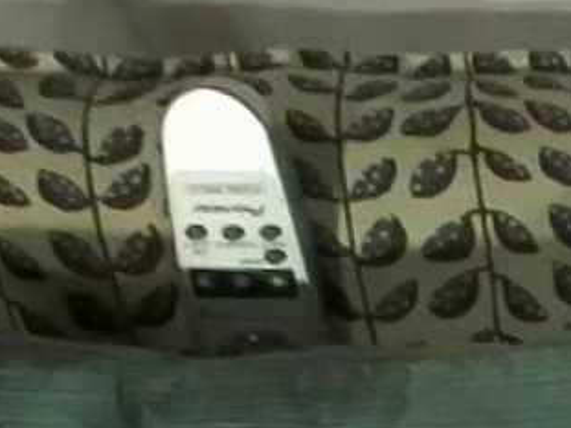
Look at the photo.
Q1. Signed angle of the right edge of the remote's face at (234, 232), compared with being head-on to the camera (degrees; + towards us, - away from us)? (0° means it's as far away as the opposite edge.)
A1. 17

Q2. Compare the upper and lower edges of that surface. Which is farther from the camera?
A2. the lower edge

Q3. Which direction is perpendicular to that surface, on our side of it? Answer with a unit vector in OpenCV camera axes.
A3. x=-0.24, y=0.28, z=-0.93

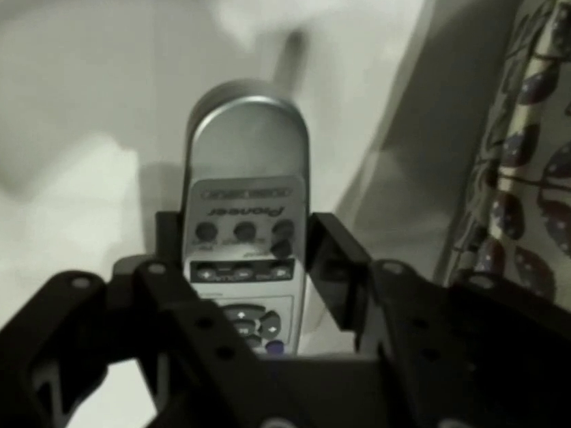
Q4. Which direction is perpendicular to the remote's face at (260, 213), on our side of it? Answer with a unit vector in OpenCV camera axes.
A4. x=0.22, y=0.44, z=-0.87

